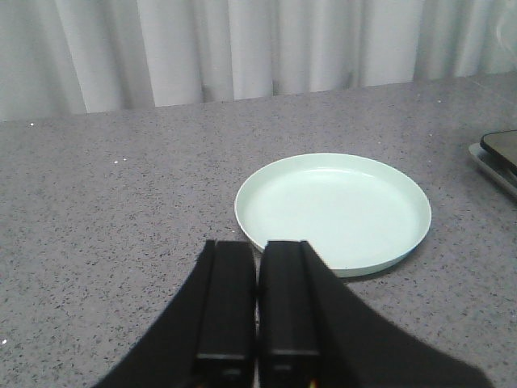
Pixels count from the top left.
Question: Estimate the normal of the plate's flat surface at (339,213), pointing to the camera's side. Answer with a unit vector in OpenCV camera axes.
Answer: (-0.06, -0.82, -0.57)

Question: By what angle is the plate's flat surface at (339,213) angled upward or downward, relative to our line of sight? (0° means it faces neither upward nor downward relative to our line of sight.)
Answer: 52° upward.

